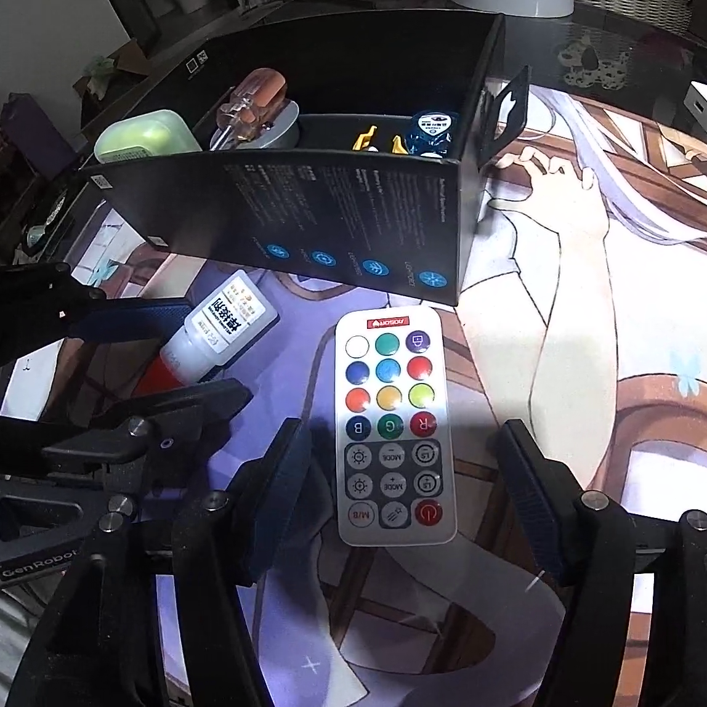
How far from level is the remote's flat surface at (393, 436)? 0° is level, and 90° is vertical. 2 deg.
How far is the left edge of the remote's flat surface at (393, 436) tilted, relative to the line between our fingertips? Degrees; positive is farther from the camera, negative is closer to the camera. 5
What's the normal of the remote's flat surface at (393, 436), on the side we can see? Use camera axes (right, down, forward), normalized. (-0.21, -0.31, -0.93)
